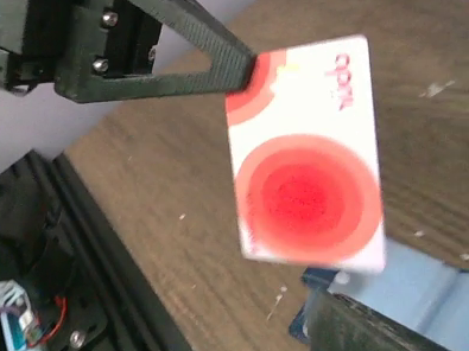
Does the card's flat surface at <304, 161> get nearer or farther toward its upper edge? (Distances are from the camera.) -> nearer
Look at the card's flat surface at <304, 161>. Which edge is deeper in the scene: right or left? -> left
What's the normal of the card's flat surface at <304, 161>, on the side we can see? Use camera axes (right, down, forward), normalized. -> x=-0.35, y=0.22, z=-0.91
